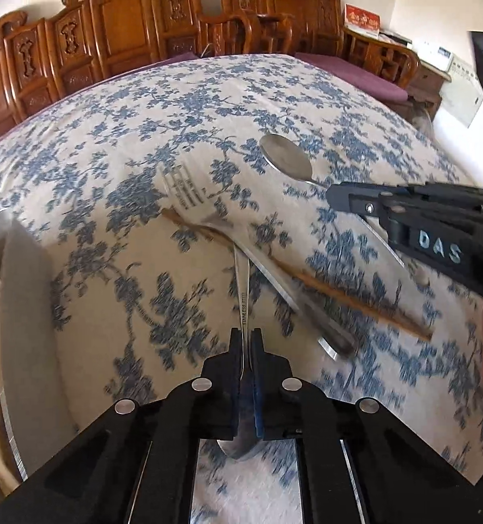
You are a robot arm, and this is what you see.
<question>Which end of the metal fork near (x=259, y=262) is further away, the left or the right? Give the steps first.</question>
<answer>Ends: right (x=354, y=353); left (x=162, y=172)
Axis, left to right (right, down, forward): [0.66, 0.64, -0.39]
Result: left</answer>
